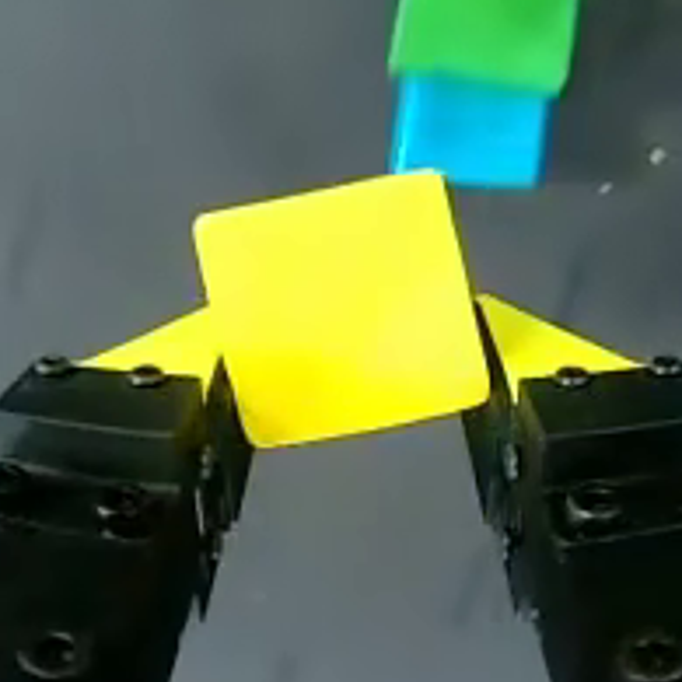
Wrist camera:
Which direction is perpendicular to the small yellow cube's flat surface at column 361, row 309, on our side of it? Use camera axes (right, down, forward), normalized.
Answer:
x=-0.08, y=0.18, z=-0.98
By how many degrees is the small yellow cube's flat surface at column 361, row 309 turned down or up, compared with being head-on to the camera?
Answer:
8 degrees down
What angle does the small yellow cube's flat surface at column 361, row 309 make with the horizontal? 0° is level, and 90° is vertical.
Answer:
6 degrees
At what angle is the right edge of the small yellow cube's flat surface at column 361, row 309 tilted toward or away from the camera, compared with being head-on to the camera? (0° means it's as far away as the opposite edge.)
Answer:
3 degrees toward the camera
